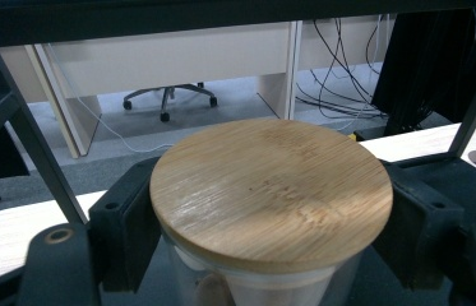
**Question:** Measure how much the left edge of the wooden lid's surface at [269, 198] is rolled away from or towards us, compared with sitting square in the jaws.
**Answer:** away by 1 degree

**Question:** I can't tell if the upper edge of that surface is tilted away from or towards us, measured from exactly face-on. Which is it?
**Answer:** away

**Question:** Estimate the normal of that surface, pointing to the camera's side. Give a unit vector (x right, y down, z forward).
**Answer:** (-0.02, -0.82, -0.57)

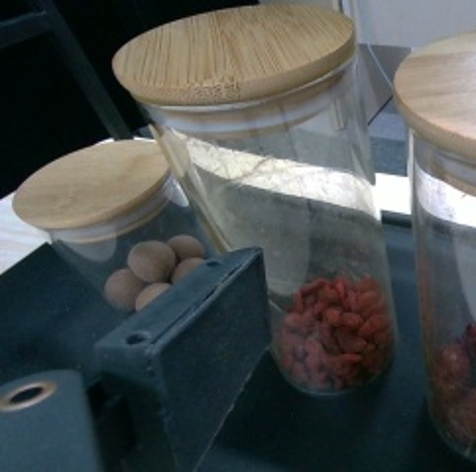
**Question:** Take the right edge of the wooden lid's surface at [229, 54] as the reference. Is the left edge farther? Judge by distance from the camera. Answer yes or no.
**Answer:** yes

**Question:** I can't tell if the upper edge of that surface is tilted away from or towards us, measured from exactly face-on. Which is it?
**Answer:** away

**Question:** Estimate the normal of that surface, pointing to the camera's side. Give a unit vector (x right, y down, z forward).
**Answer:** (-0.31, -0.72, -0.63)

